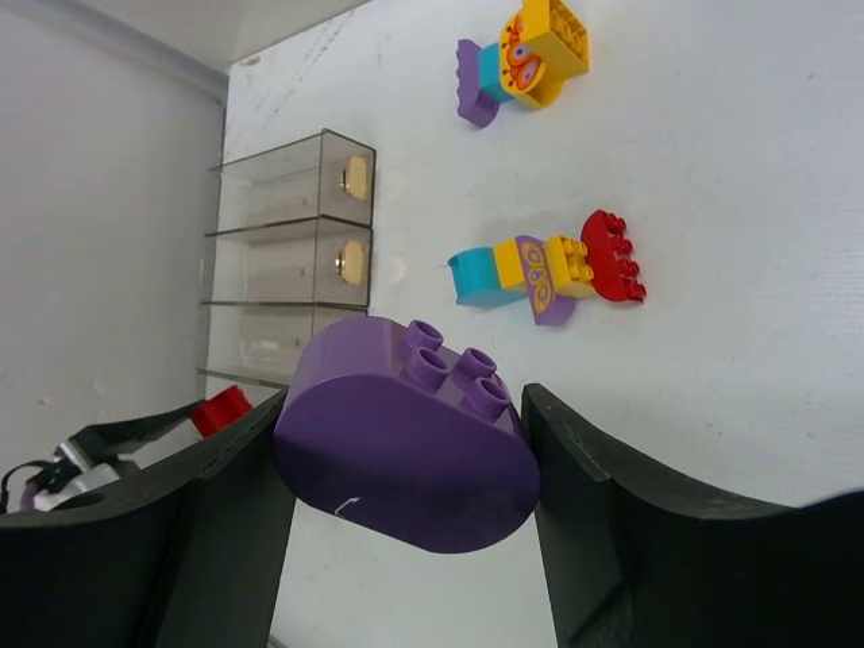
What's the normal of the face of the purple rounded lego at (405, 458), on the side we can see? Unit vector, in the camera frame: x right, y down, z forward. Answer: x=0.07, y=0.36, z=-0.93
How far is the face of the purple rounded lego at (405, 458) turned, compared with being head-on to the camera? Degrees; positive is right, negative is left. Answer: 2
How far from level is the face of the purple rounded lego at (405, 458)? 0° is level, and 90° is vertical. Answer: 49 degrees
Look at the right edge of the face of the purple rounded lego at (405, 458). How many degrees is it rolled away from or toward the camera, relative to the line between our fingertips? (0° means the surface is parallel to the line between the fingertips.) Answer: 4 degrees away
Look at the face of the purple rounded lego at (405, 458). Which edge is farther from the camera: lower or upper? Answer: lower
